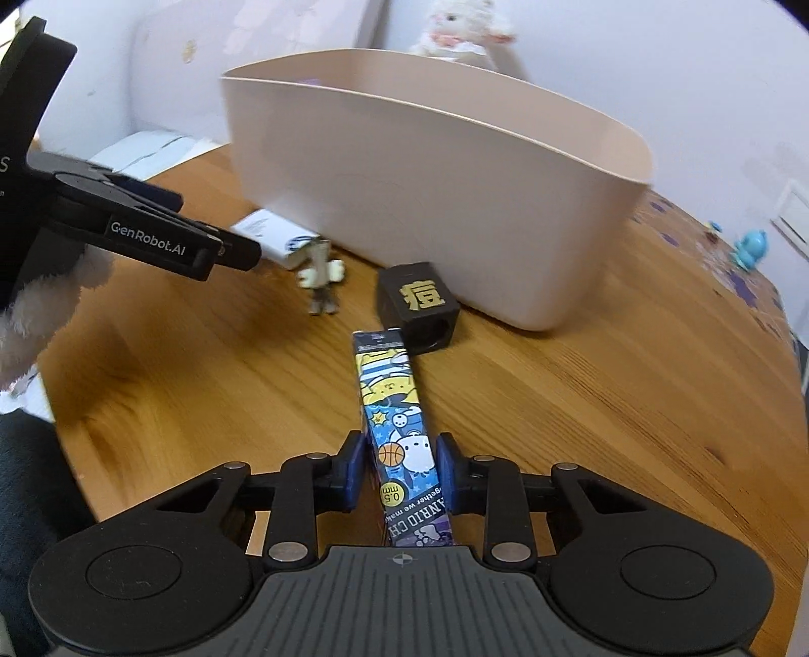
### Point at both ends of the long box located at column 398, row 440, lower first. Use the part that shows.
column 424, row 551 and column 372, row 328

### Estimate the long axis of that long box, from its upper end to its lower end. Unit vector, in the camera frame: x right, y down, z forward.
x=0.21, y=0.75, z=-0.63

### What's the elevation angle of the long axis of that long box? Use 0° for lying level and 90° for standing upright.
0 degrees.

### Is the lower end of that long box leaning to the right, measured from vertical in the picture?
Yes.

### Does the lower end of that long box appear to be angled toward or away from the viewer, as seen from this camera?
Toward the viewer.

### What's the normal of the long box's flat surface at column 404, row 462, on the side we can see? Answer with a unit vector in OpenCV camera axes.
x=0.02, y=-0.64, z=-0.77

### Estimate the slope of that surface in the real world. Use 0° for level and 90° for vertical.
6 degrees.

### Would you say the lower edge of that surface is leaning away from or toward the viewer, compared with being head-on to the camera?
Toward the viewer.

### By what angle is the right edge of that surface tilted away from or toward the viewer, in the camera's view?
1 degree away from the viewer.

